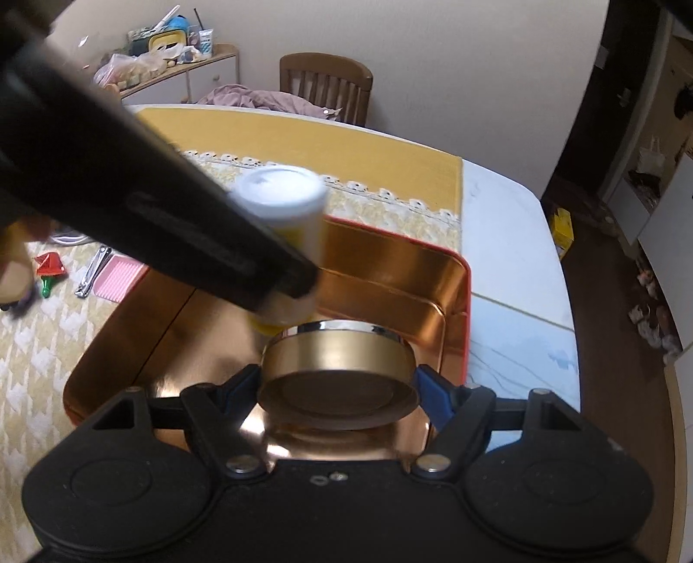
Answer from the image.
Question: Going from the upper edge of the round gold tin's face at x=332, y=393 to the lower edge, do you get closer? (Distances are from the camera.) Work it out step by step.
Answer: Normal (right, down, forward): x=0.02, y=0.65, z=-0.76
Result: No.

